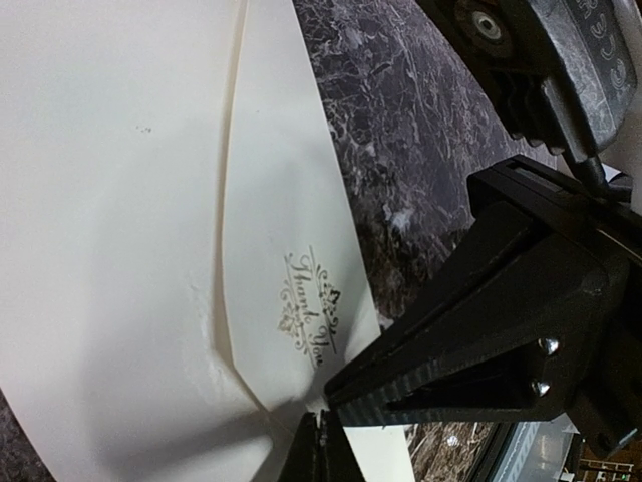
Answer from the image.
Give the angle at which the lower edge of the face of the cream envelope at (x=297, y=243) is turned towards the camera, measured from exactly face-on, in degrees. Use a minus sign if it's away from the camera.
6
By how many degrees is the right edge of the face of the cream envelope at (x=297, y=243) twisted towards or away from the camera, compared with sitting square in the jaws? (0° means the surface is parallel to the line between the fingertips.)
away by 40 deg
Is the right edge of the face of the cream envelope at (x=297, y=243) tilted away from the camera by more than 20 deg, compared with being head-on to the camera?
yes
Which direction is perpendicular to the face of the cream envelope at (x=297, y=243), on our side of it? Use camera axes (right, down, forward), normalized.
[0.65, -0.09, -0.76]
